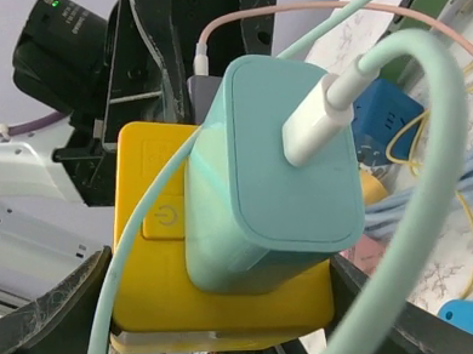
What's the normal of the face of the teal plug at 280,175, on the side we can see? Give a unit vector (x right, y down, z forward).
(0.25, -0.40, -0.88)
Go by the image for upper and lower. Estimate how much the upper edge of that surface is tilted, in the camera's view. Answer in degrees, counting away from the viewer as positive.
25
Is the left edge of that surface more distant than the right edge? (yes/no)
no
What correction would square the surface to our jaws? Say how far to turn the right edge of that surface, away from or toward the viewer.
turn it 14° toward the viewer
